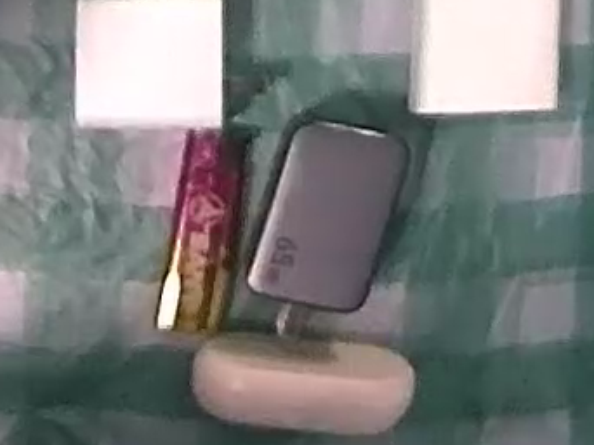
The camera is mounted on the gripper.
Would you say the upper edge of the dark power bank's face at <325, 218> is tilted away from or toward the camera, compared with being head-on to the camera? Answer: toward
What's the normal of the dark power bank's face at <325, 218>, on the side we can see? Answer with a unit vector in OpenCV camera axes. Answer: [0.05, 0.18, -0.98]
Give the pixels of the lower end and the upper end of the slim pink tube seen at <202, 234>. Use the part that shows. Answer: <189, 335> and <215, 131>
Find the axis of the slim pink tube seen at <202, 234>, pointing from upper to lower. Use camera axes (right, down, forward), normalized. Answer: [-0.10, 0.98, 0.16]
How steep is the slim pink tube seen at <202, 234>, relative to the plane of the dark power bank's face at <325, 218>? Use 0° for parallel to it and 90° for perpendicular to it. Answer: 1 deg
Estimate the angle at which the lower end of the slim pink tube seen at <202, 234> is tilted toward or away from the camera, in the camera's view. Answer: away by 10 deg
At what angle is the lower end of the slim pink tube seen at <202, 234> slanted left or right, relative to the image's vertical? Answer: left by 7 deg
